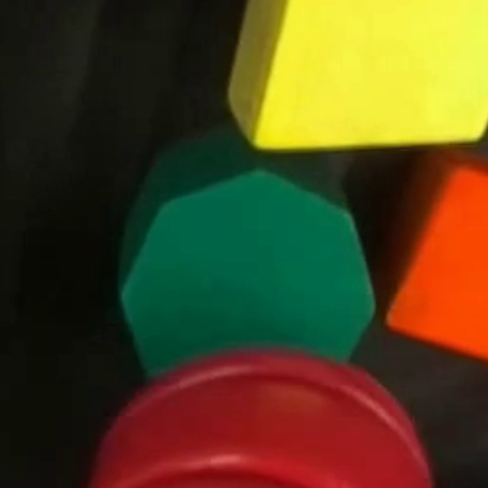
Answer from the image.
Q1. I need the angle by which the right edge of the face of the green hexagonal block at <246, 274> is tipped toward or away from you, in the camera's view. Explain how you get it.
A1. Normal (right, down, forward): [0.06, 0.28, -0.96]
Result: Away by 4 deg.

